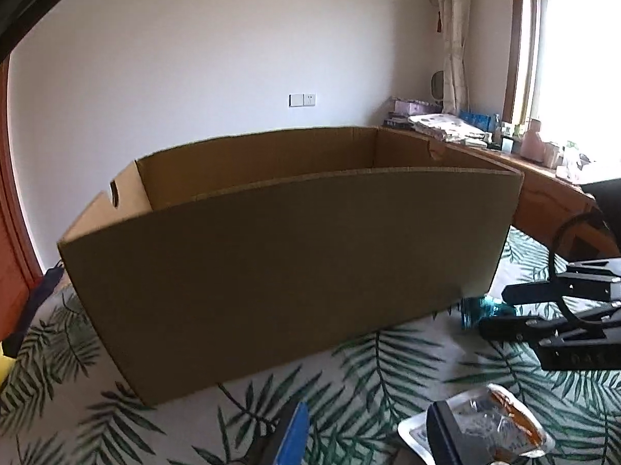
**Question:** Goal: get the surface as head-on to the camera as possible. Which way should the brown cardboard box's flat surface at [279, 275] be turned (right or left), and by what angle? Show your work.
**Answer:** Normal (right, down, forward): (0.35, 0.41, -0.84)
Result: turn it left by 20°

